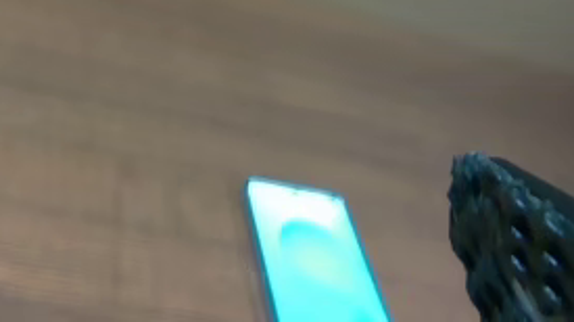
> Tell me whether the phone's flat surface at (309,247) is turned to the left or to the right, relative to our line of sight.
right
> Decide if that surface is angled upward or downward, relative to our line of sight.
up
